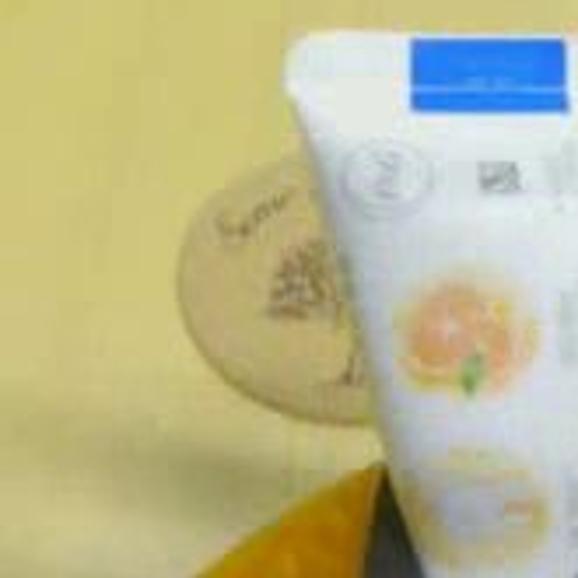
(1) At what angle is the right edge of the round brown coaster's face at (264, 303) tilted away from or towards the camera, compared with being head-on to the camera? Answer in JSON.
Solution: {"direction": "towards", "degrees": 3}
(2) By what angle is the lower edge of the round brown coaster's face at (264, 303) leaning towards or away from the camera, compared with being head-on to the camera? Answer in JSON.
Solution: {"direction": "towards", "degrees": 30}
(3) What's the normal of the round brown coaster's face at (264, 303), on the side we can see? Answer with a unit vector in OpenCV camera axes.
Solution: x=-0.03, y=-0.51, z=-0.86
